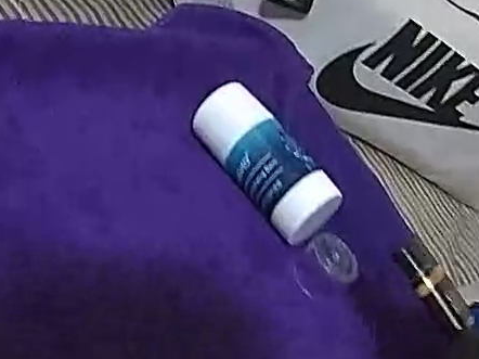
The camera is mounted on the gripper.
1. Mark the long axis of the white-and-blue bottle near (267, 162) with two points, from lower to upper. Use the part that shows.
(322, 232) and (208, 95)
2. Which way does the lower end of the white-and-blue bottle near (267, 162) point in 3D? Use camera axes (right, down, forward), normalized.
[0.62, 0.73, -0.30]
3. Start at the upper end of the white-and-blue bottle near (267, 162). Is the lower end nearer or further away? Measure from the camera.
nearer
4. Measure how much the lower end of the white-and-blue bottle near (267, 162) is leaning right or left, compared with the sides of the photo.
right by 40°
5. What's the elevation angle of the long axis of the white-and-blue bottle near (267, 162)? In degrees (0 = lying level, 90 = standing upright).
1°
